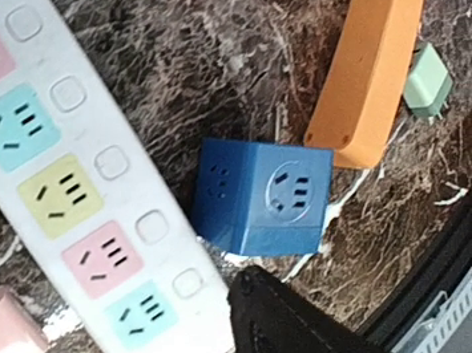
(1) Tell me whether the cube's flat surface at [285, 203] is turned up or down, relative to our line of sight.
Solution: down
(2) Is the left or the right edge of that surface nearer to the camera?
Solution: left
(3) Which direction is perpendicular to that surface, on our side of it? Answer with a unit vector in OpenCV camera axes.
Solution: (0.48, 0.11, -0.87)
